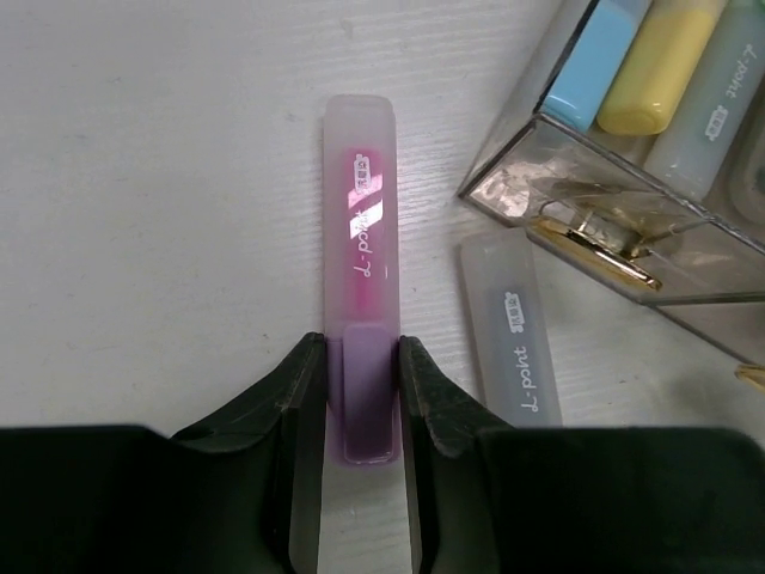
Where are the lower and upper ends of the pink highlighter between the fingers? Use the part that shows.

column 363, row 465 and column 359, row 96

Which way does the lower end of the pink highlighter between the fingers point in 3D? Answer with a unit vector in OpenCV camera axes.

[0.01, 0.99, -0.11]

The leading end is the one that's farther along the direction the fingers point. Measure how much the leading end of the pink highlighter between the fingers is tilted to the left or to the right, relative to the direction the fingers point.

Left by 1°

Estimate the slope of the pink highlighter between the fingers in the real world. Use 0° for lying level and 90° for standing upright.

1°

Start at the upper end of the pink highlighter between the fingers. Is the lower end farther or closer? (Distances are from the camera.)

Closer

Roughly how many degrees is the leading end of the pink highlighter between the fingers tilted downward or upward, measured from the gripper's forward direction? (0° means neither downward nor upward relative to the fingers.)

Up by 33°

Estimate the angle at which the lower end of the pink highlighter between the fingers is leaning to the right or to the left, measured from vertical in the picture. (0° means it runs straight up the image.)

Right by 1°

